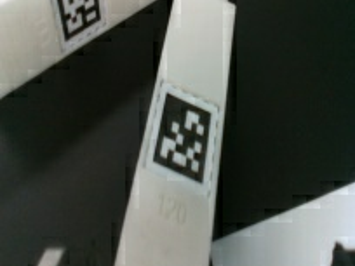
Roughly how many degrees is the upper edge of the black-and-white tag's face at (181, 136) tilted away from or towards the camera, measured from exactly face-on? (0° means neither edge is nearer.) Away from the camera by 32°.
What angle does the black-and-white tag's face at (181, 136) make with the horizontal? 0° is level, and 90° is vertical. 2°.
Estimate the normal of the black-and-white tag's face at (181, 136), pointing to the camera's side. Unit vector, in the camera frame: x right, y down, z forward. x=0.07, y=-0.54, z=-0.84
